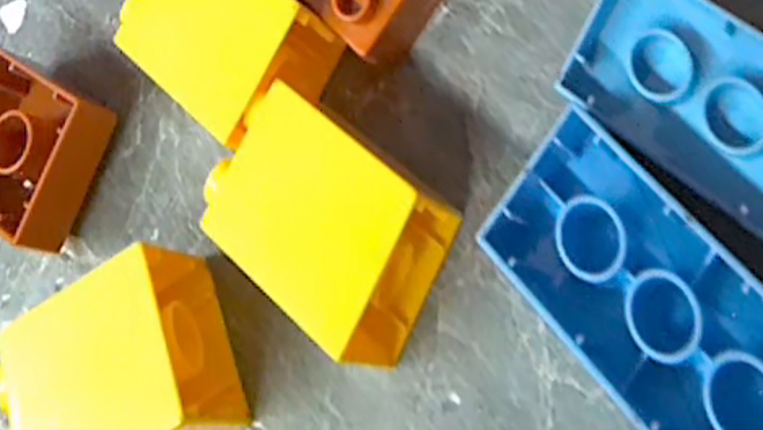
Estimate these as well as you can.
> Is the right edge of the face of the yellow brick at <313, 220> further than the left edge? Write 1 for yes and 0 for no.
0
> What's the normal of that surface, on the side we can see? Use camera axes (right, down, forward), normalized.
x=-0.34, y=-0.11, z=-0.93
